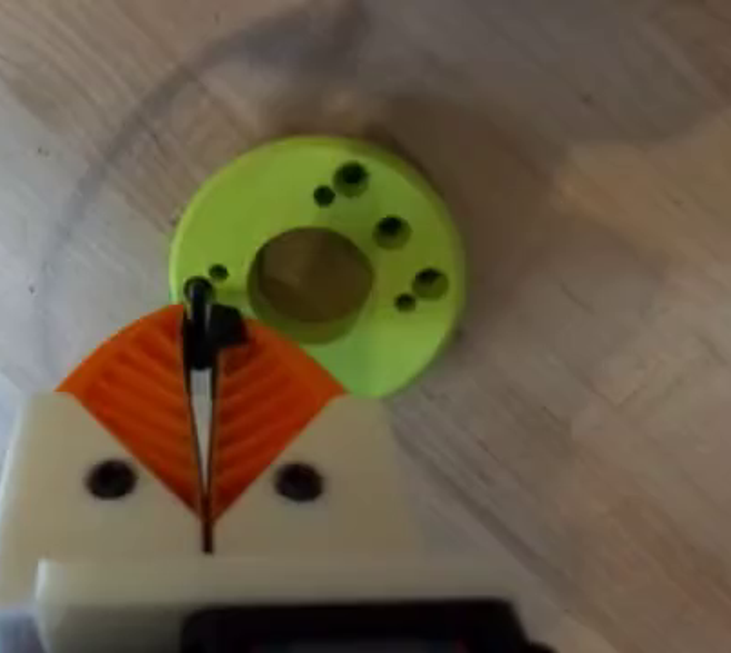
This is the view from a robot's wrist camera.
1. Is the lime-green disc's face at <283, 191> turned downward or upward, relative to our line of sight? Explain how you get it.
Normal (right, down, forward): [0.05, 0.36, -0.93]
Result: down
